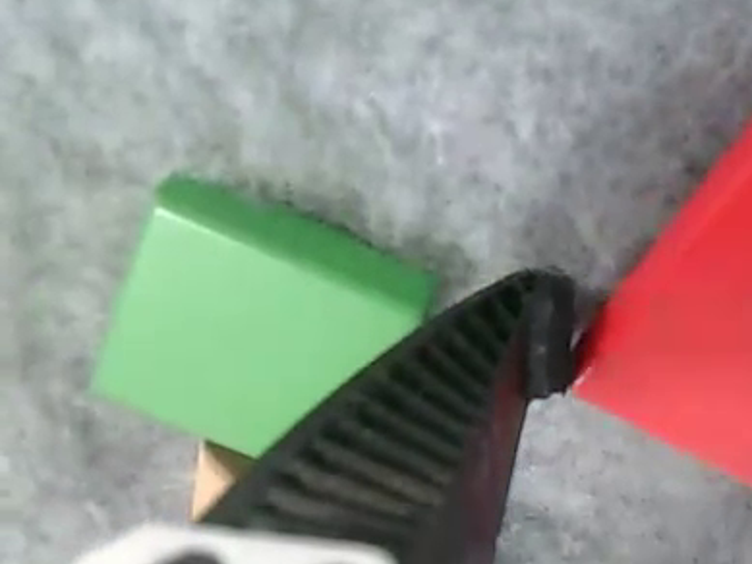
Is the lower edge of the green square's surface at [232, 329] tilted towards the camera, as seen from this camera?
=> No.
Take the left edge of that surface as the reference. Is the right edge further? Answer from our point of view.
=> No.
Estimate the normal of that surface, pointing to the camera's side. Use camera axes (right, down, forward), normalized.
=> (-0.28, 0.57, -0.77)
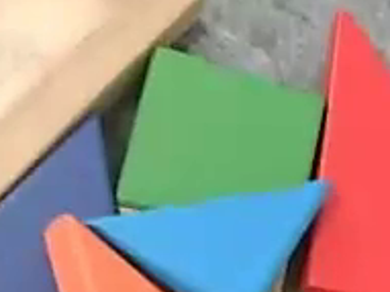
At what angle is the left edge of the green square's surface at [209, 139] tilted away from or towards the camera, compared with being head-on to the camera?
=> Towards by 7 degrees.
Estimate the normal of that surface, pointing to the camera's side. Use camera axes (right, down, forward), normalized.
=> (0.10, -0.43, -0.90)
